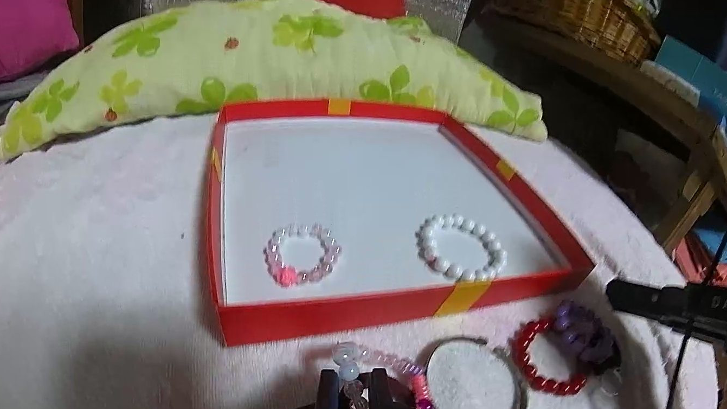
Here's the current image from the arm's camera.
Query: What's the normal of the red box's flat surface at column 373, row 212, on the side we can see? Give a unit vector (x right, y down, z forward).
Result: [0.18, -0.80, -0.57]
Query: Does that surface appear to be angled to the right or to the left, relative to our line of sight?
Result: To the right.
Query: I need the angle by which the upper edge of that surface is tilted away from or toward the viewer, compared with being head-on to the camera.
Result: Away from the viewer by 53 deg.
